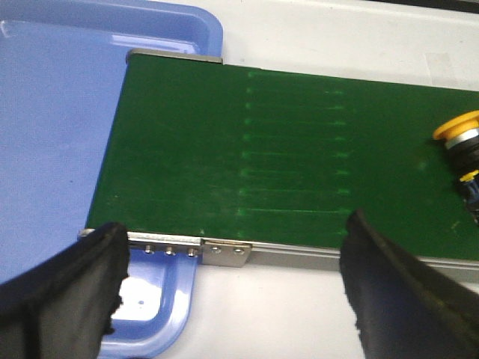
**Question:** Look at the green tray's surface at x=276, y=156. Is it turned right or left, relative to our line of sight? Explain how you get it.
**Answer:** Normal (right, down, forward): [0.09, -0.39, -0.92]
Result: right

